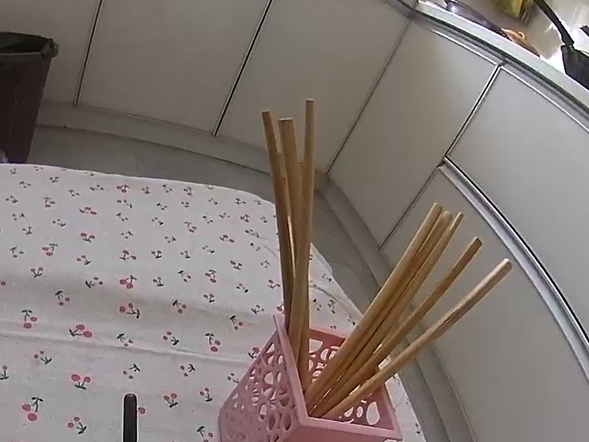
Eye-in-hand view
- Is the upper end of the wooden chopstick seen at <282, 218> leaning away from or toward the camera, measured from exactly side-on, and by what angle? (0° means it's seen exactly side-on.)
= 12 degrees toward
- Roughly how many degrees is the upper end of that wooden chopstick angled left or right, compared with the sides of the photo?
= 6 degrees left
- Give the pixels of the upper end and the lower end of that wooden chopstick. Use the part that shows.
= <267, 109> and <290, 329>
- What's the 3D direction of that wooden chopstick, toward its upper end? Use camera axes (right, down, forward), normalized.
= (-0.07, -0.98, -0.19)
